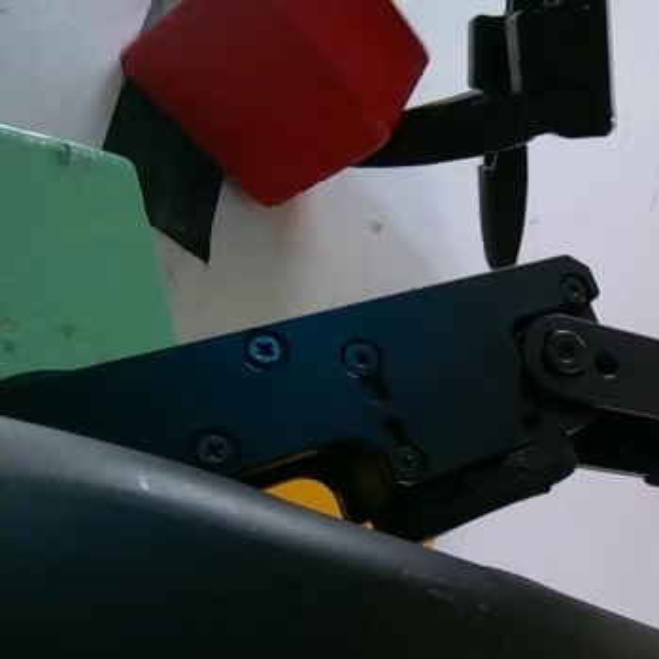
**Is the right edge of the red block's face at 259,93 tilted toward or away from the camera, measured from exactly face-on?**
toward the camera

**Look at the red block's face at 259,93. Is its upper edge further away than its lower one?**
no

